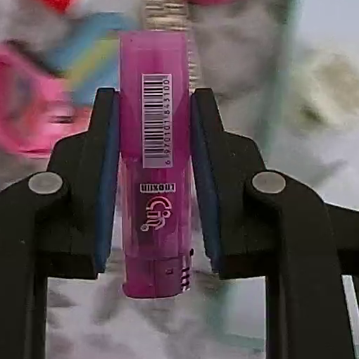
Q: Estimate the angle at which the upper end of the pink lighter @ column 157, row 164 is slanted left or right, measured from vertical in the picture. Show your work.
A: Ends: upper column 151, row 30; lower column 162, row 297
Result: 2° left
